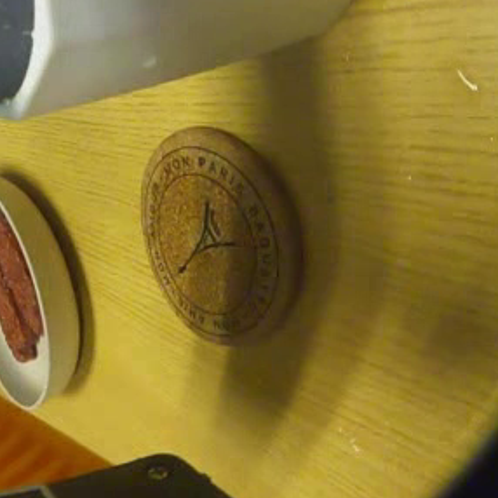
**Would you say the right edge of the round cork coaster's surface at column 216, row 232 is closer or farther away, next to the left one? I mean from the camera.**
Closer.

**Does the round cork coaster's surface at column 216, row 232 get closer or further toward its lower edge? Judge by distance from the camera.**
Further.

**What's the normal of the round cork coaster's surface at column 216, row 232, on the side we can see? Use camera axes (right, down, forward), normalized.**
(-0.69, 0.31, -0.66)

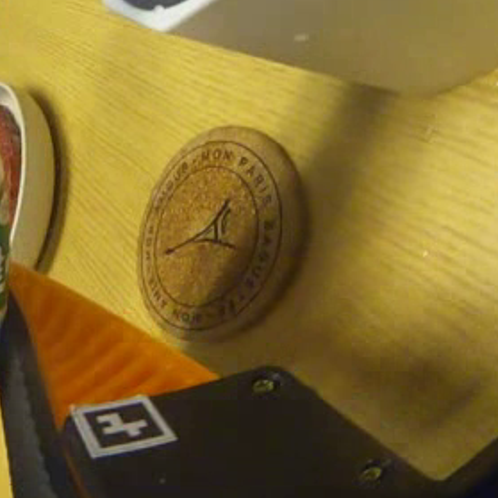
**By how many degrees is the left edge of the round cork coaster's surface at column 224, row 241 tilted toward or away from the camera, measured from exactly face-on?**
46 deg away.

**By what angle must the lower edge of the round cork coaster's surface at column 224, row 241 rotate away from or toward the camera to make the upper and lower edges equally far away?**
Turn it 4 deg away from the camera.

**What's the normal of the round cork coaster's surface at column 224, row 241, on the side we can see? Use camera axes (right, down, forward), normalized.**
(-0.69, -0.03, -0.73)

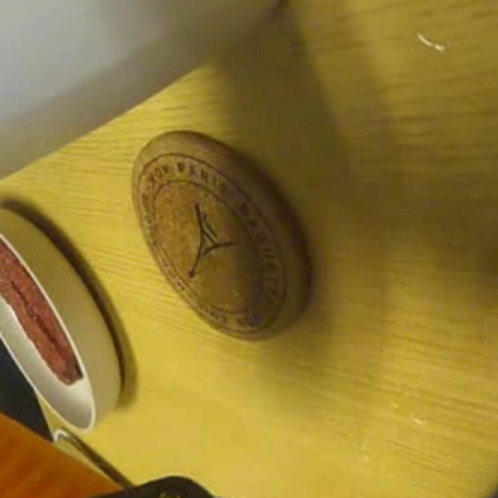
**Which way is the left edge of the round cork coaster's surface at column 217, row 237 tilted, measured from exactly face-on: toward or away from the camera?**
Away.

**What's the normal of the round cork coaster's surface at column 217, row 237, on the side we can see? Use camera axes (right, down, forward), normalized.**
(-0.66, 0.50, -0.56)

